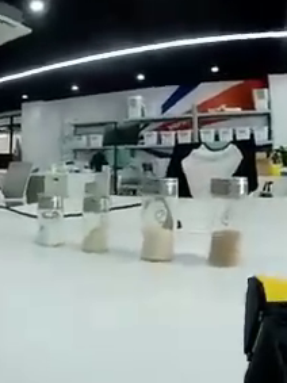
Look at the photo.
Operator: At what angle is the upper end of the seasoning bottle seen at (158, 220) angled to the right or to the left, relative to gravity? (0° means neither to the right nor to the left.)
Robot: 0°
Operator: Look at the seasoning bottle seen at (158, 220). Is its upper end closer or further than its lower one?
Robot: closer
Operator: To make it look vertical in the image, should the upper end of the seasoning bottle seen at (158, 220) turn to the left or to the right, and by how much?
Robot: turn it 2° left
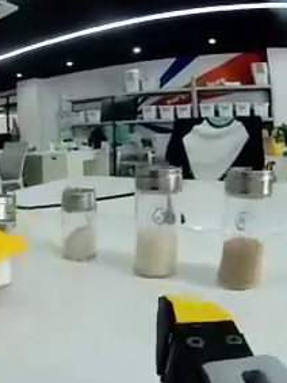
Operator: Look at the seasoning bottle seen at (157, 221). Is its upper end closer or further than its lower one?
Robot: closer
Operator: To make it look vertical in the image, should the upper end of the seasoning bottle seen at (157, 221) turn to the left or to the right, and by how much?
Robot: turn it 1° left
